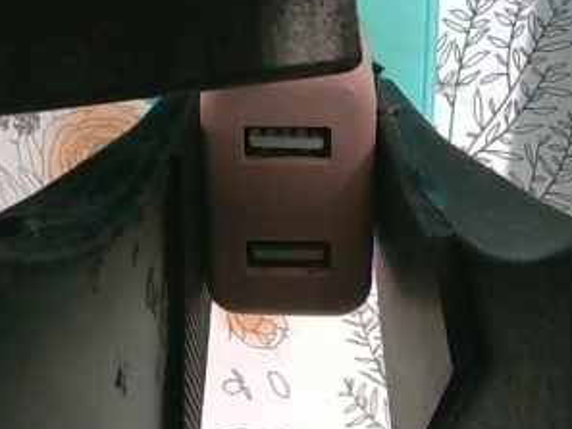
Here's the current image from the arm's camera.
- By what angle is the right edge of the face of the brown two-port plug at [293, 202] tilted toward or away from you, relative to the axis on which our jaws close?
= 0°
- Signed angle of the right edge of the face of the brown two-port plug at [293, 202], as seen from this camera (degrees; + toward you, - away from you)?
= 1
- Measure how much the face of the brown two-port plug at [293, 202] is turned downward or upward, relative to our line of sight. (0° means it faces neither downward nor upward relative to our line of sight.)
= down by 28°
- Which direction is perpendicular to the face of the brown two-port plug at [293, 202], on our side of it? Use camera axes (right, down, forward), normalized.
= x=-0.02, y=0.48, z=-0.88
